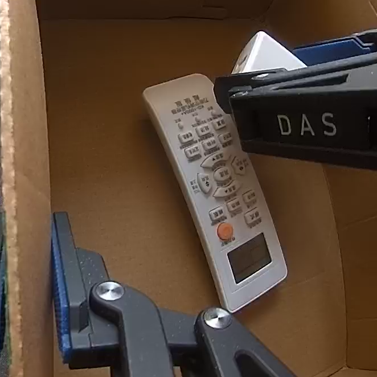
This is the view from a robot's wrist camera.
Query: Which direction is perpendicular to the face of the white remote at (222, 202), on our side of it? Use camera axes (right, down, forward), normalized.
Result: (0.44, -0.19, -0.88)
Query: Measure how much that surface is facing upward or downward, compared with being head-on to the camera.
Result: upward by 11°
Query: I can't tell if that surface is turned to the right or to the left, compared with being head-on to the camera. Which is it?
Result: to the right
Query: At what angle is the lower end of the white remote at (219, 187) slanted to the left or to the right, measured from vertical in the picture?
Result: to the right by 22°
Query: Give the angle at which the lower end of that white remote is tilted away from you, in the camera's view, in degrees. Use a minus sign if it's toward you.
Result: 2
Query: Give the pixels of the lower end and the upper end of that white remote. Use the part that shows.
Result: (258, 301) and (168, 76)
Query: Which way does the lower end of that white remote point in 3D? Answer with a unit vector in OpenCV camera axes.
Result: (0.40, 0.92, 0.00)
